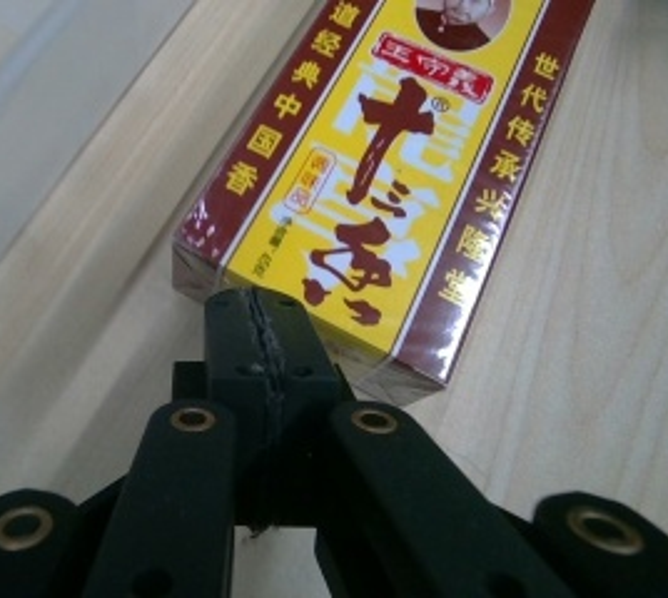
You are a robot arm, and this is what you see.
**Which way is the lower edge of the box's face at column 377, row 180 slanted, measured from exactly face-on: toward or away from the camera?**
toward

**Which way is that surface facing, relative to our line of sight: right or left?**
right

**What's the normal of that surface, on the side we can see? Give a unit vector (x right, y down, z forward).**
(0.26, -0.34, -0.90)

